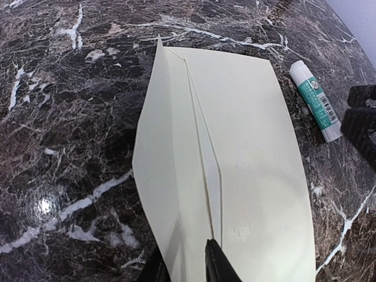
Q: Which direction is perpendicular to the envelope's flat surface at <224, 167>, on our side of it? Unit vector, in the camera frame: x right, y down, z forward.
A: x=0.26, y=-0.32, z=-0.91
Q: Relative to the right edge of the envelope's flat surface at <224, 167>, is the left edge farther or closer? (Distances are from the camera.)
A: Closer
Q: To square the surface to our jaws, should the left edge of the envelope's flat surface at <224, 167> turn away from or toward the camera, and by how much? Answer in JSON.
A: {"turn": "away", "degrees": 15}
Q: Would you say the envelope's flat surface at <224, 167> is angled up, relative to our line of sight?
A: Yes
